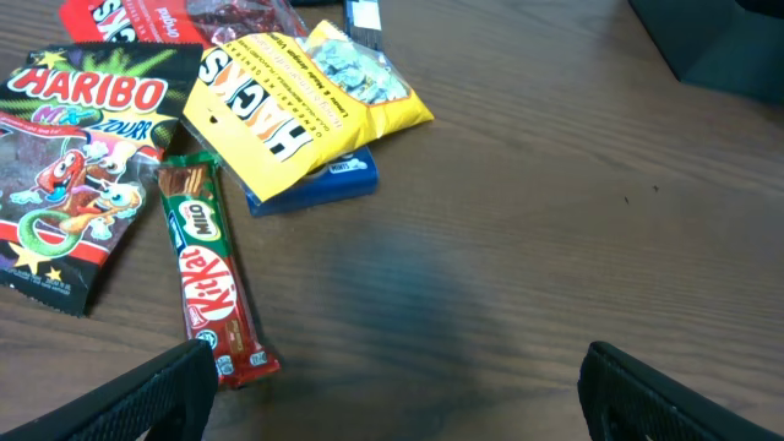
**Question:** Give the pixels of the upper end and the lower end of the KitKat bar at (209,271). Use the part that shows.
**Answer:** (182,155) and (237,387)

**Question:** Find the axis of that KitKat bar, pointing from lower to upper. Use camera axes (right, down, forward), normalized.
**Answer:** [-0.40, -0.80, 0.44]

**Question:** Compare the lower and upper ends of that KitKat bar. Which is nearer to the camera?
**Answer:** the lower end

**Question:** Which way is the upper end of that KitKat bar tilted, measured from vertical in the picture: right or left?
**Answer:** left

